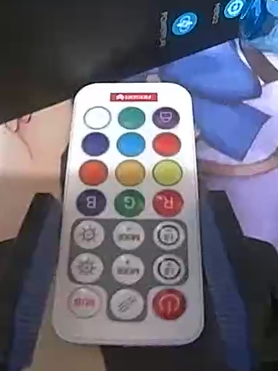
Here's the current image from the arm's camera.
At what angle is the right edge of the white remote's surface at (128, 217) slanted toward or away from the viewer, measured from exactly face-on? 1 degree toward.
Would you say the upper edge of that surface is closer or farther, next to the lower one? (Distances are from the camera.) Farther.
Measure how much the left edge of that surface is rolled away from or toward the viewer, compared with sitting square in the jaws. 2 degrees away.
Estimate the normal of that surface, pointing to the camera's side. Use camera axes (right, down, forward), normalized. (0.00, -0.40, -0.92)
